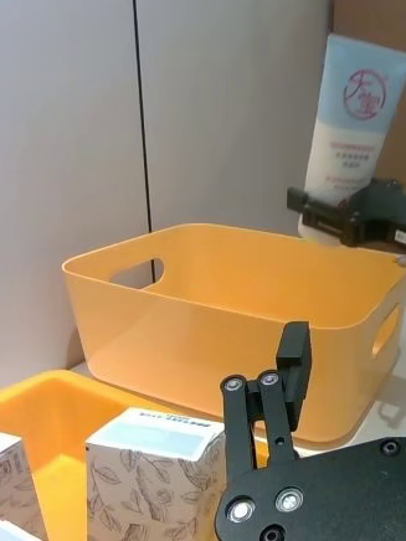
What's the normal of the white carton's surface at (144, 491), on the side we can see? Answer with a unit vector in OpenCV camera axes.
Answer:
(-0.46, 0.22, -0.86)
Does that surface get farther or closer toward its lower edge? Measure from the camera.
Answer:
farther
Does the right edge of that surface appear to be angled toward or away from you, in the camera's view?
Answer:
toward
